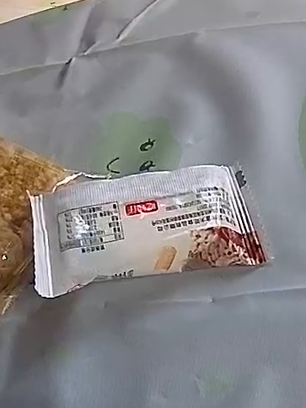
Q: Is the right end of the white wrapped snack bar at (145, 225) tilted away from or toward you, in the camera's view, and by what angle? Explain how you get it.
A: Ends: right (263, 213); left (28, 241)
Axis, left to right (right, down, forward): x=0.99, y=-0.10, z=0.08
Result: 3 degrees away from me
